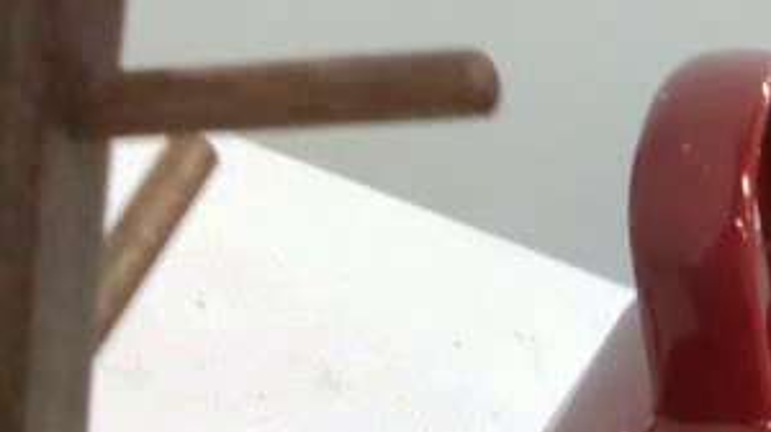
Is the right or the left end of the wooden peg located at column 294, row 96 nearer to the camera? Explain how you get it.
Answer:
Ends: left column 77, row 109; right column 498, row 84
Axis, right to left (right, down, forward): (-0.93, 0.08, 0.36)
Result: the right end
